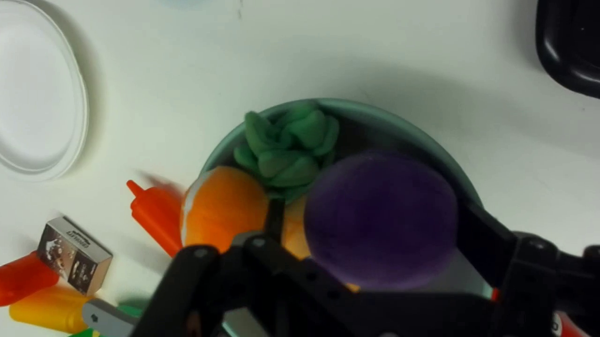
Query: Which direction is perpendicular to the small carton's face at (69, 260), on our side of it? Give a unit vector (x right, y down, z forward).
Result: (-0.31, 0.17, -0.93)
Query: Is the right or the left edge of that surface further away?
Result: The left edge
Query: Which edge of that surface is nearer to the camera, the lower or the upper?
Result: The upper edge
